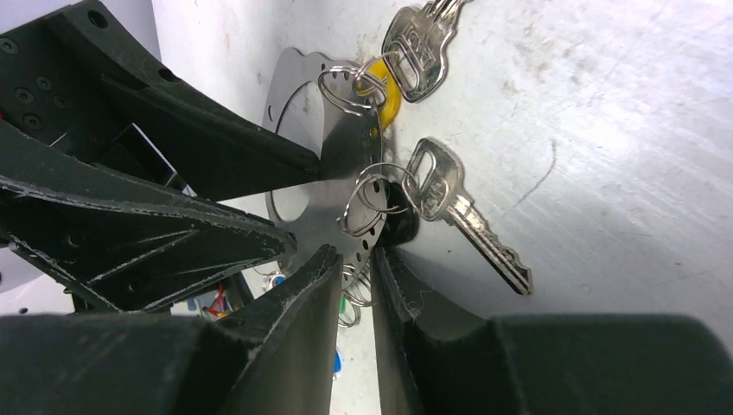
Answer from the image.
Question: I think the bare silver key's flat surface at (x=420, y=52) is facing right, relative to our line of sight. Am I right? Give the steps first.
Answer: Normal (right, down, forward): [-0.82, 0.24, -0.53]
Result: No

